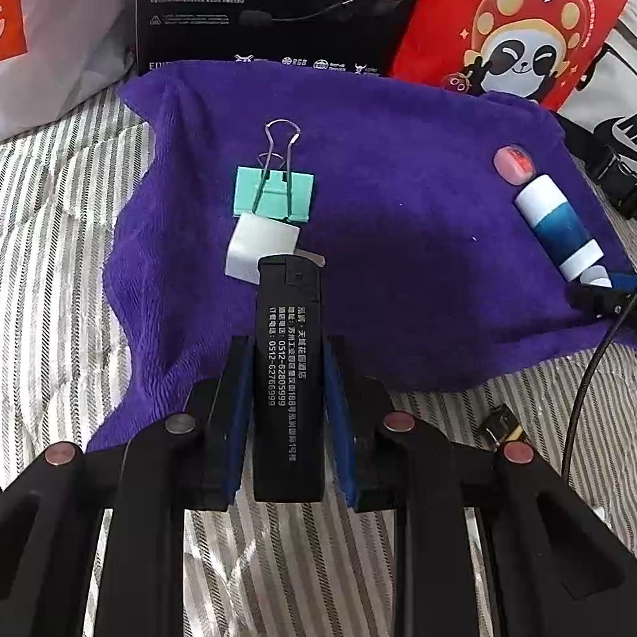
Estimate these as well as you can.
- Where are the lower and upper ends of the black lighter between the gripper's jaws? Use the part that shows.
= (284,503) and (291,245)
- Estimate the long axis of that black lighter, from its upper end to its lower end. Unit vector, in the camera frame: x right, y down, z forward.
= [0.00, 0.96, -0.29]
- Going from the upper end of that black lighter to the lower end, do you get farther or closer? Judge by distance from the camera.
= closer
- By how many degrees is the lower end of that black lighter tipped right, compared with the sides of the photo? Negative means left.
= -2
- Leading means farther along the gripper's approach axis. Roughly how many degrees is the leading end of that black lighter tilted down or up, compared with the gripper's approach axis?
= 48 degrees up
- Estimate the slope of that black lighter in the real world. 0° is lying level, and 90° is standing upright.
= 6 degrees
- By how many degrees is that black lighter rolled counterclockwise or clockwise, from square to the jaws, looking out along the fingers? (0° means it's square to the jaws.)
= 2 degrees clockwise
